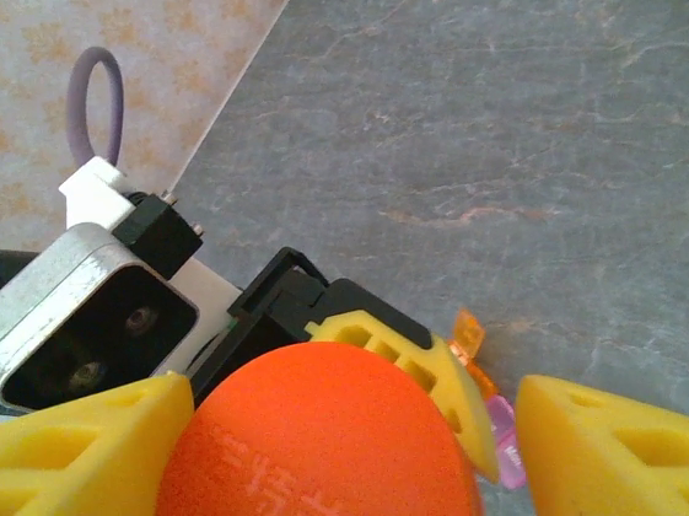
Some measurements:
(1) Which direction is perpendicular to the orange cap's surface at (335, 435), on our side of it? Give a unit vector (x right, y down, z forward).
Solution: (-0.10, -0.59, -0.80)
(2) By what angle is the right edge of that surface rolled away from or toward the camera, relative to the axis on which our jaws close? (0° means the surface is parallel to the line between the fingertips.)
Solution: Toward by 5°
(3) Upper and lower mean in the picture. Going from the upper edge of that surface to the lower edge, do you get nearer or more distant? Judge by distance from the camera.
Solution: Nearer
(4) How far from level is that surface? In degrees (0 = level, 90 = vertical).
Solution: 32°
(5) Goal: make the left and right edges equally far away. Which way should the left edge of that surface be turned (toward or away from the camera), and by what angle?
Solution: Turn it toward the camera by 7°
